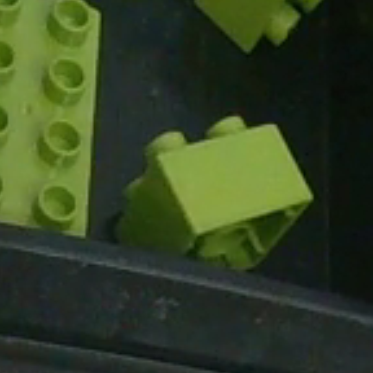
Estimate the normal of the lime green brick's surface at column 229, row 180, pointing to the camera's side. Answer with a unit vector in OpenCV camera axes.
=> x=0.36, y=-0.49, z=-0.79
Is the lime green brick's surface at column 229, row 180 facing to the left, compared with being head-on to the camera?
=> No
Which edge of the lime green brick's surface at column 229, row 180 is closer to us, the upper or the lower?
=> Lower
